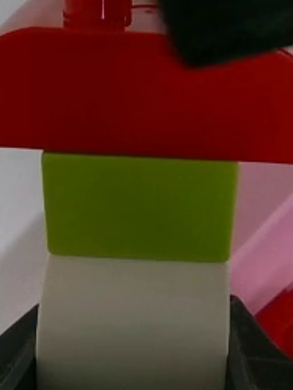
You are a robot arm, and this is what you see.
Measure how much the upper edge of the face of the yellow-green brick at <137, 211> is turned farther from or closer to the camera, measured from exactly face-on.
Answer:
Closer to the camera by 29 deg
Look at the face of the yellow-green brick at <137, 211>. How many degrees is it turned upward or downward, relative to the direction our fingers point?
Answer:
Upward by 19 deg
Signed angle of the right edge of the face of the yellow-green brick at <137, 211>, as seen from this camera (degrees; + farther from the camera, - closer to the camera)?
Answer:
-3
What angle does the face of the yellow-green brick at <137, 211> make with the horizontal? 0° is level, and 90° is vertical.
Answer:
30 deg
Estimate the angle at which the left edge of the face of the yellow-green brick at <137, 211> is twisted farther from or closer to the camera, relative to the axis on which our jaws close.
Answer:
0 deg
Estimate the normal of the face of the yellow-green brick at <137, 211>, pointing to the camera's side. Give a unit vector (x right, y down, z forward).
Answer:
(-0.03, 0.45, -0.89)
